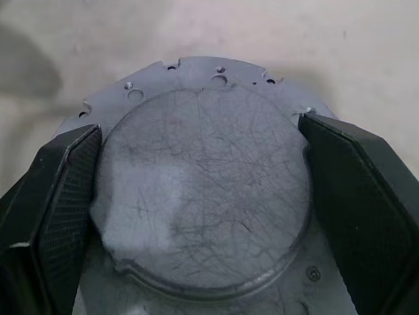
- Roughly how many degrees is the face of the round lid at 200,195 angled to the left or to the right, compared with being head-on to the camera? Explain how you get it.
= Normal (right, down, forward): [0.05, -0.47, -0.88]
Result: 2 degrees to the right
